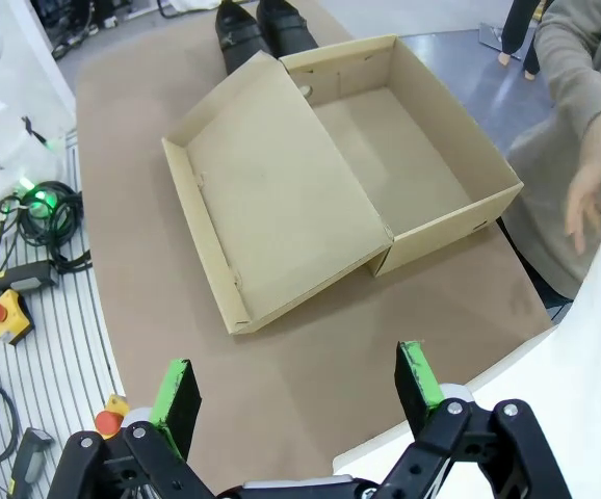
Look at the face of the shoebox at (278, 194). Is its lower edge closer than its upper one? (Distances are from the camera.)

Yes

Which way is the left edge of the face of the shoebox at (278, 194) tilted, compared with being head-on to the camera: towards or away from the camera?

Away

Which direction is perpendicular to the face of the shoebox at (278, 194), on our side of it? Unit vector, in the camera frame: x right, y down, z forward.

(-0.52, -0.12, -0.85)

